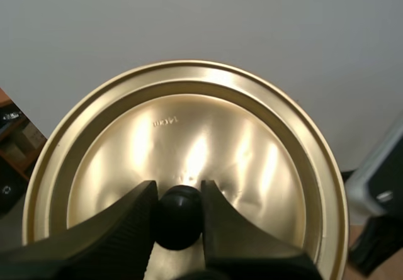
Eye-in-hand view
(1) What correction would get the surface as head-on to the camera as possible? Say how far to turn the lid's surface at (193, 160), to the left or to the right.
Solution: turn it to the right by 5 degrees
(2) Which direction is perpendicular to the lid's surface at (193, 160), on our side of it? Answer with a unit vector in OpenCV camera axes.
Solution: (-0.06, -0.14, -0.99)
